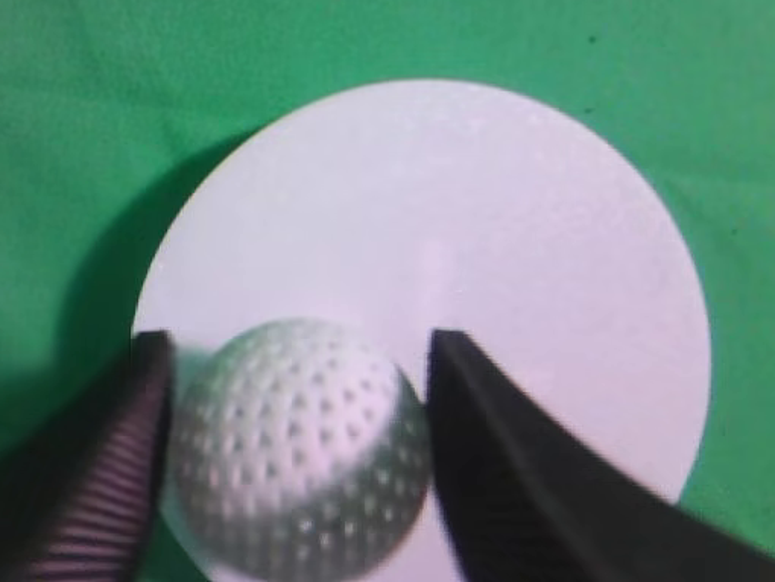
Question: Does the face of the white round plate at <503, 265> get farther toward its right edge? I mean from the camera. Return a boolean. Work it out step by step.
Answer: Normal (right, down, forward): (0.08, 0.17, -0.98)
Result: True

